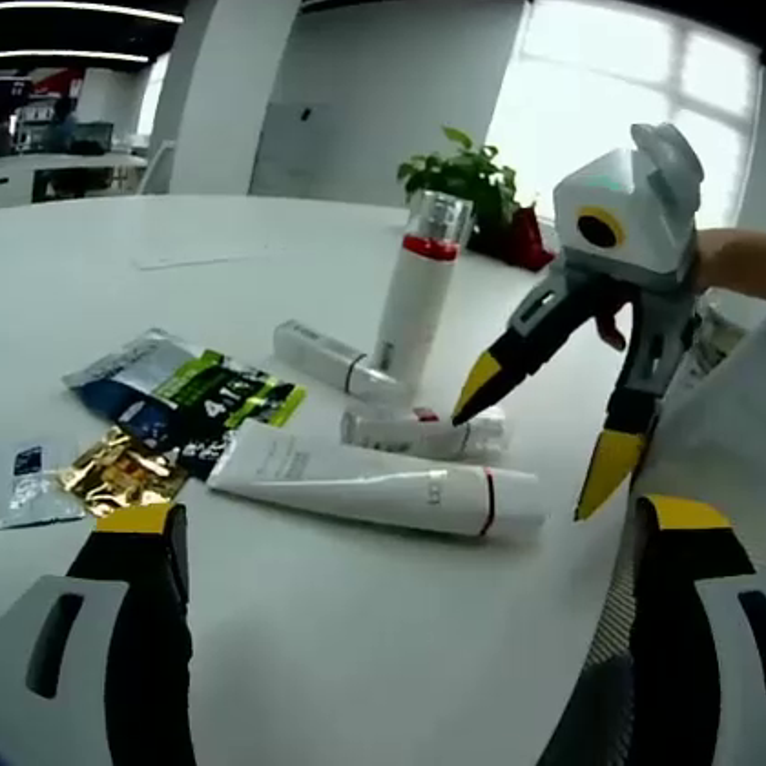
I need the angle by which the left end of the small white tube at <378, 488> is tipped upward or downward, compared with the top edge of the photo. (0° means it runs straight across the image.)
10° upward.
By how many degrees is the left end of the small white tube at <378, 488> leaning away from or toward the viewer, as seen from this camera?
3° away from the viewer.
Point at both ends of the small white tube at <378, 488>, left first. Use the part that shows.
<215, 449> and <545, 507>
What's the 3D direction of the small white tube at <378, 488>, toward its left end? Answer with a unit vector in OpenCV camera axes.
[-0.98, -0.17, 0.07]
